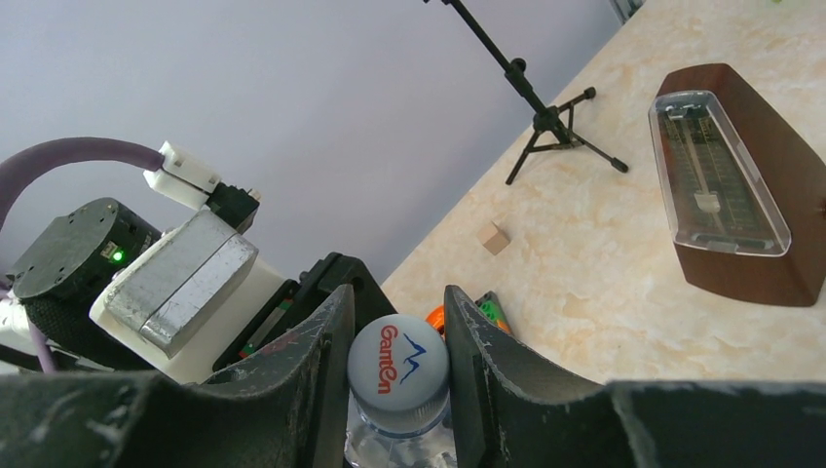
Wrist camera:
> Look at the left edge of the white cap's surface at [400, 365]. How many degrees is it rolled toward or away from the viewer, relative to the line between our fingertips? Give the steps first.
Normal (right, down, forward): [0.03, -0.61, -0.79]
Line between the fingertips: [1.00, 0.01, 0.01]
Result: toward the viewer by 1°
